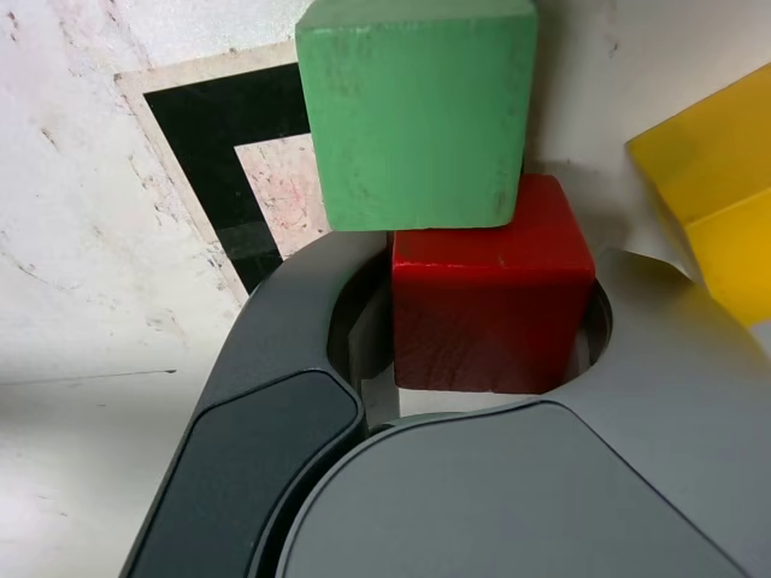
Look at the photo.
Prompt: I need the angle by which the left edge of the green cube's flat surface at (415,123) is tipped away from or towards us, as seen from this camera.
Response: 1° away from us

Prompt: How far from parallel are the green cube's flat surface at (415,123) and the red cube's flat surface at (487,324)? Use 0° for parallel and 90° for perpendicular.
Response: 1°

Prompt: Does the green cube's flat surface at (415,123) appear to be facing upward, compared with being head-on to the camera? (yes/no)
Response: no

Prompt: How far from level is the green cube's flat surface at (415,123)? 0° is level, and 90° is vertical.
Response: 3°

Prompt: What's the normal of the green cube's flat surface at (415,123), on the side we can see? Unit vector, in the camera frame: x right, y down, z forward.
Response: (-0.07, 0.64, -0.77)

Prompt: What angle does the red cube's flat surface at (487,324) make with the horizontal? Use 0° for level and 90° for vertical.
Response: 4°

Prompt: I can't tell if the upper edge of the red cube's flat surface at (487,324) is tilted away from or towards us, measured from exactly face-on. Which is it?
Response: towards us

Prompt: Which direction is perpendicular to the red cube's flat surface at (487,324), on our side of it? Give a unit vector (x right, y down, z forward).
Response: (-0.08, 0.62, -0.78)

